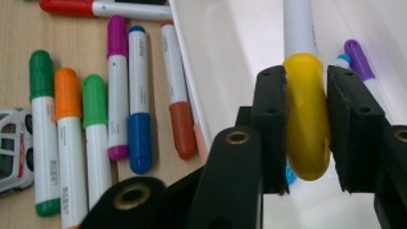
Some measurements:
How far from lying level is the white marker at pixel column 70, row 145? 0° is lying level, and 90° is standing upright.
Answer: 2 degrees
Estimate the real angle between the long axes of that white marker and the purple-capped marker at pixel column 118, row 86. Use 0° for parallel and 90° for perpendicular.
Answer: 6 degrees
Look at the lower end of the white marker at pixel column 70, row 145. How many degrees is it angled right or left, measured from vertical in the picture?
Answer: 3 degrees right
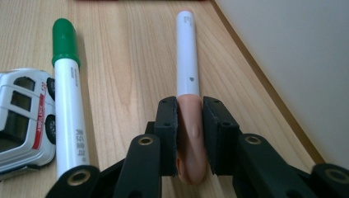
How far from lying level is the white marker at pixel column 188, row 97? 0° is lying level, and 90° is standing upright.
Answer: 1 degree
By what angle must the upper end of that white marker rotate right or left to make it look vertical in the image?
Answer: Turn it 3 degrees right
